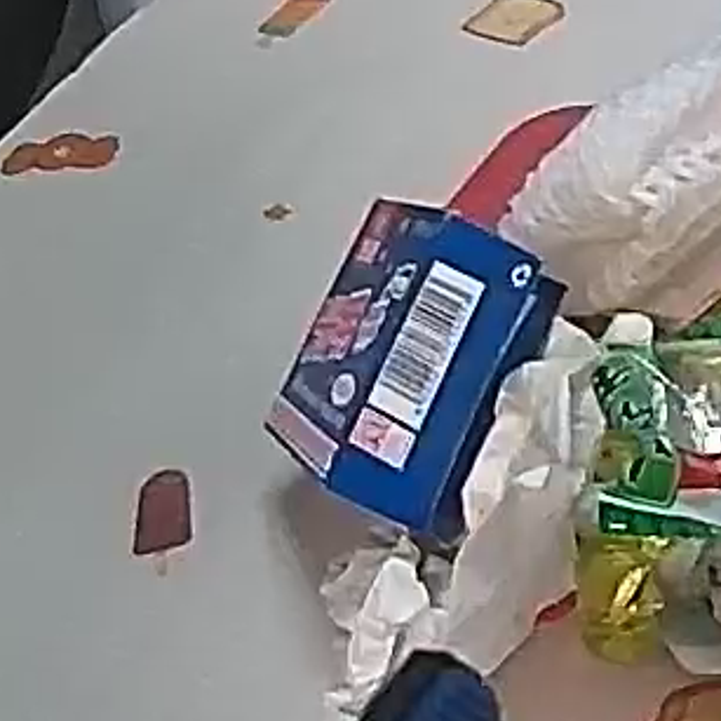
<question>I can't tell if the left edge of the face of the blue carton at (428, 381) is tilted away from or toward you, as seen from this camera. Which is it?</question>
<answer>Away from me.</answer>
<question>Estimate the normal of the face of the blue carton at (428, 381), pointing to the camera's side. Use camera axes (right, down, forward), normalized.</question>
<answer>(-0.56, -0.25, -0.79)</answer>
